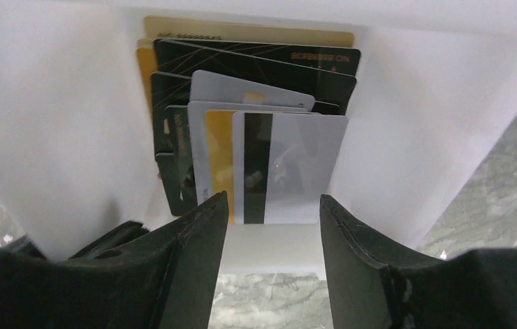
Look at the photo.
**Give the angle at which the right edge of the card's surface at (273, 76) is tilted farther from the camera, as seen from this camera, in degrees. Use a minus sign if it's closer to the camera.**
0

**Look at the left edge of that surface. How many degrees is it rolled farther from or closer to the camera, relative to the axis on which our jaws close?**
Closer to the camera by 2 degrees

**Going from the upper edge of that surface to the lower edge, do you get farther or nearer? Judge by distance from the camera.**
Farther

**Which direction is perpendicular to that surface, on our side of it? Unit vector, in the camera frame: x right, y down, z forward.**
[-0.04, 0.53, -0.85]

